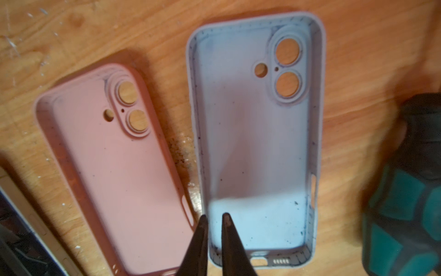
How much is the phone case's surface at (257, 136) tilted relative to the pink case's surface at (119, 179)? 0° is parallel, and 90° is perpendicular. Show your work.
Normal (right, down, forward): [-0.01, 0.22, -0.97]
Other normal: [-0.02, 0.23, -0.97]
Result: 1°.
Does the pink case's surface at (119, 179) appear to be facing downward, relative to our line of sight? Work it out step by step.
Normal (right, down, forward): [-0.02, 0.23, -0.97]
Result: Yep.
